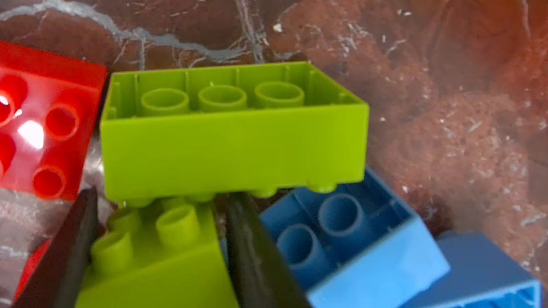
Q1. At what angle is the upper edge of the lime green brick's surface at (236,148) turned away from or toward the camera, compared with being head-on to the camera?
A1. 26° toward

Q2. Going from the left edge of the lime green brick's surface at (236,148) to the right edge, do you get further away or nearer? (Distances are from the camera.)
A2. further away

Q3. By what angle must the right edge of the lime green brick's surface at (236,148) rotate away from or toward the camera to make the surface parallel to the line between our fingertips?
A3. 0°

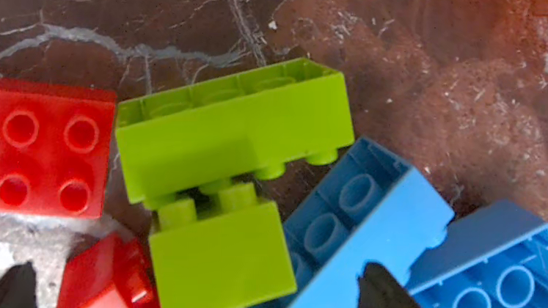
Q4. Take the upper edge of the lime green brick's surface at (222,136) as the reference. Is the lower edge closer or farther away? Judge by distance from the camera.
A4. farther away

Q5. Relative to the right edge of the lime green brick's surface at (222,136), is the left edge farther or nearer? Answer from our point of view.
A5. nearer

